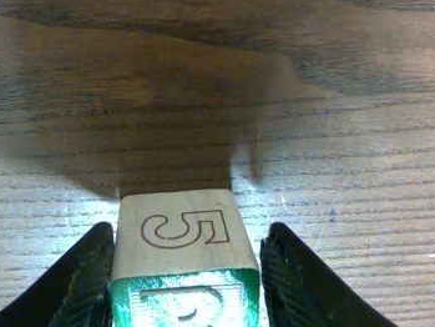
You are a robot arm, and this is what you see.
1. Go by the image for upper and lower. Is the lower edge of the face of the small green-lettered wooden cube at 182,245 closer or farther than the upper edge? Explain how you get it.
Normal (right, down, forward): (-0.04, -0.83, -0.56)
Result: Closer
